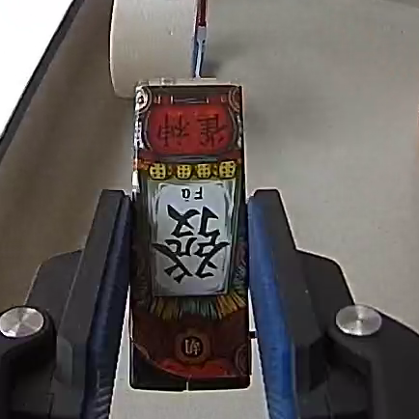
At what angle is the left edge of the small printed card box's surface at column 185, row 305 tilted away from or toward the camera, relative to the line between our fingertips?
1° toward
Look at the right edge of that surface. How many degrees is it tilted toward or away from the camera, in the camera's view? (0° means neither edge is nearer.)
1° away
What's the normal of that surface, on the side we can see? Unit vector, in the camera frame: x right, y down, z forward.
(0.06, -0.11, -0.99)
